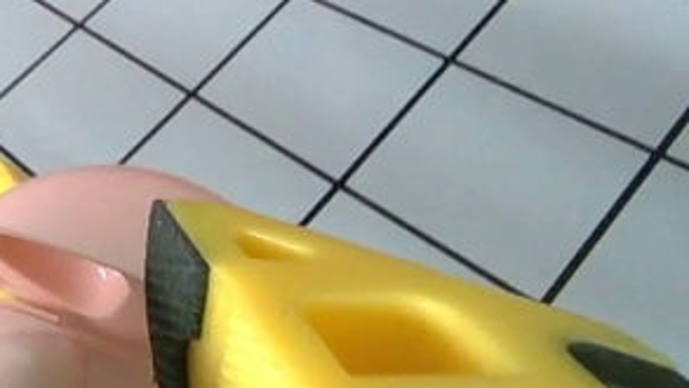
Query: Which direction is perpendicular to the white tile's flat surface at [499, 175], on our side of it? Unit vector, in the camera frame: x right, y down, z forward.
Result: (-0.07, -0.53, -0.84)
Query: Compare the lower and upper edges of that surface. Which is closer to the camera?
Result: lower
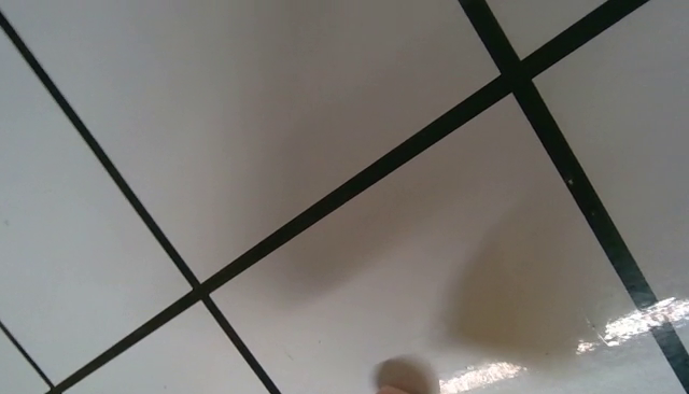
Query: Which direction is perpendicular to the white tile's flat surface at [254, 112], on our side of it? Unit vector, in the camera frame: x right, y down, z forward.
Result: (-0.33, 0.22, -0.92)
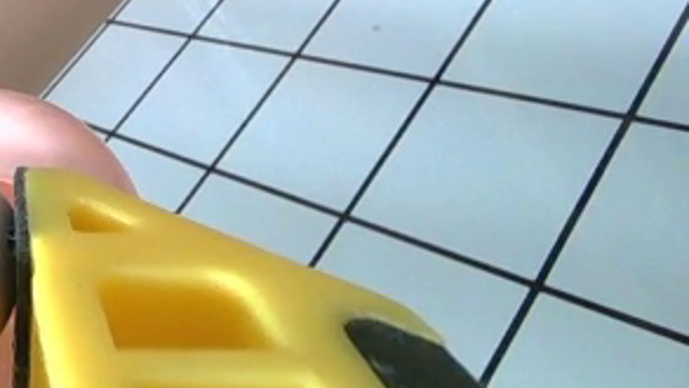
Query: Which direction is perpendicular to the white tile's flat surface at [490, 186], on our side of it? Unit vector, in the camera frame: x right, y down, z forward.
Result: (-0.38, -0.61, -0.70)
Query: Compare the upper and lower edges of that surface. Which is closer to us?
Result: lower
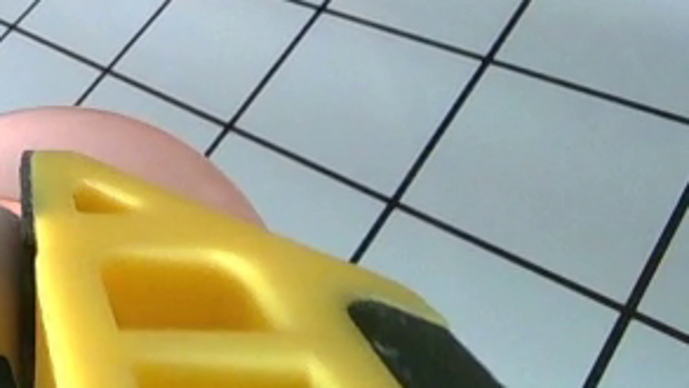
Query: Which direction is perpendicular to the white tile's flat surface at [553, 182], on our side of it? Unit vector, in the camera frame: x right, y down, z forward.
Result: (-0.19, -0.55, -0.81)
